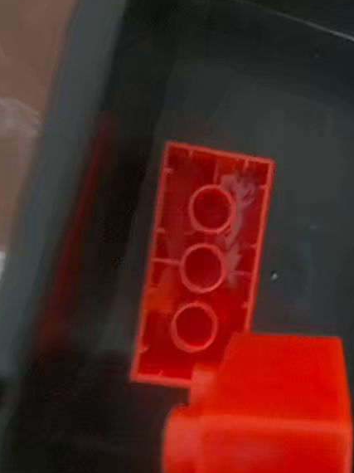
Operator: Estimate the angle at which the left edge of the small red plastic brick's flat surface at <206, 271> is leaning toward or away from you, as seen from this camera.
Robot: 0°
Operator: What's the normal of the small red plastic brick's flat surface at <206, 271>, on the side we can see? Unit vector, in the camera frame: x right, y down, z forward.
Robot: (-0.05, -0.03, -1.00)
